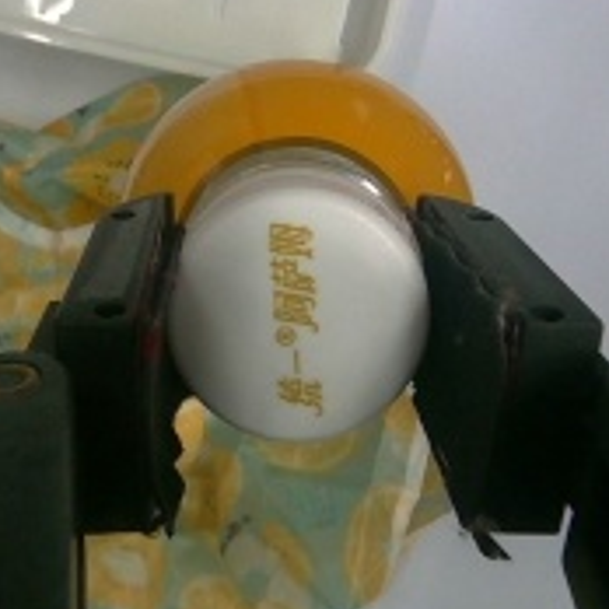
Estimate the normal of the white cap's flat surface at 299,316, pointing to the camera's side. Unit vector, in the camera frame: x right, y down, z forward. (0.02, 0.28, -0.96)
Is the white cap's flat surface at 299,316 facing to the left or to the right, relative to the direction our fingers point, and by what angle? 4 deg to the left
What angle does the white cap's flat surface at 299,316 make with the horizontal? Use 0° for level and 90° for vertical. 2 deg
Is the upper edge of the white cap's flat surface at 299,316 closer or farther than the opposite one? Closer
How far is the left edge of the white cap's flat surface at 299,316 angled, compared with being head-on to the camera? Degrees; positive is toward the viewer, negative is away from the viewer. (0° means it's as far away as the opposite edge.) 1
